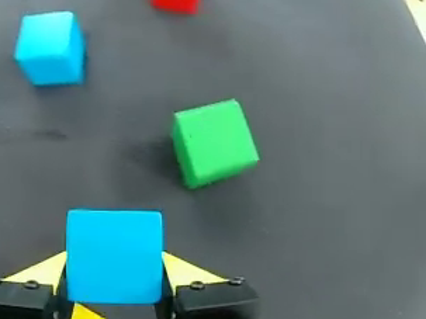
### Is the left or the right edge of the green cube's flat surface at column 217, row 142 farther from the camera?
Right.

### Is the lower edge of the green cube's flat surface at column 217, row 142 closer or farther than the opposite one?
Closer.

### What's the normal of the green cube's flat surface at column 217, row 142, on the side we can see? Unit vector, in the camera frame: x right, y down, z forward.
[0.20, -0.23, -0.95]

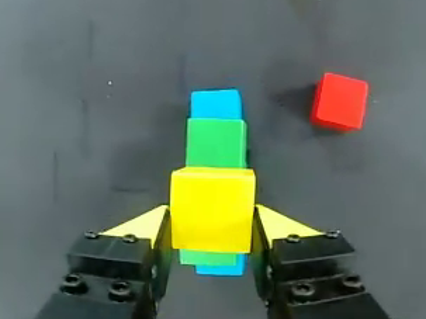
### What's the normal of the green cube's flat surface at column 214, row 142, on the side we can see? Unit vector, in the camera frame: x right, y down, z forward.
[-0.14, 0.04, -0.99]

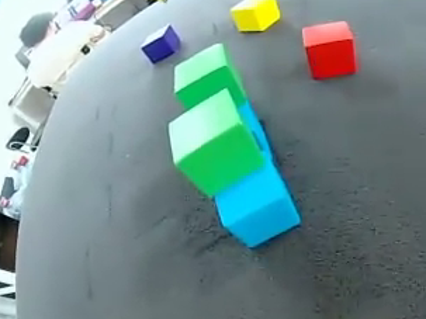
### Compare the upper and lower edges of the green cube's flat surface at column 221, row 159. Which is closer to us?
Upper.

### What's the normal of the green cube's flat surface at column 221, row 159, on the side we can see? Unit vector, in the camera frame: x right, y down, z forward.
[0.18, 0.59, -0.79]

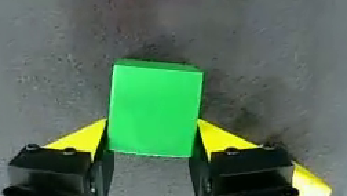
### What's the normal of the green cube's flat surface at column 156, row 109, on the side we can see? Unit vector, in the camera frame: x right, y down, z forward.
[0.03, 0.29, -0.96]

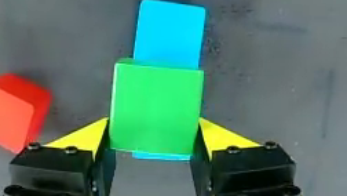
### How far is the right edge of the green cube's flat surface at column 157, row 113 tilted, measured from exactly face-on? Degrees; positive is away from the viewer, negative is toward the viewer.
0

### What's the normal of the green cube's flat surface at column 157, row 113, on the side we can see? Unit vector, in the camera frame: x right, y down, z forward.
[0.06, 0.14, -0.99]

